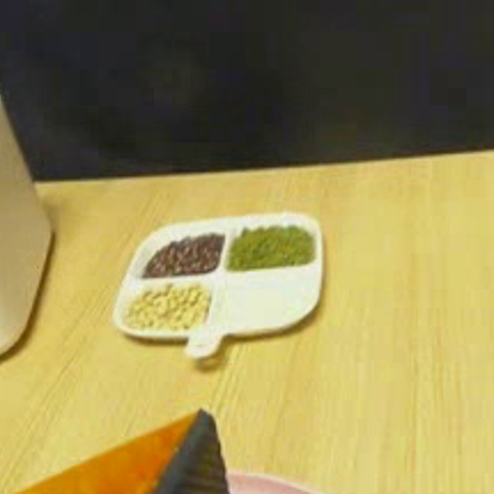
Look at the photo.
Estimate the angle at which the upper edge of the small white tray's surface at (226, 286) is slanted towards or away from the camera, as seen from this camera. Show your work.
Normal (right, down, forward): [-0.20, -0.81, -0.55]
Result: Away by 52 degrees
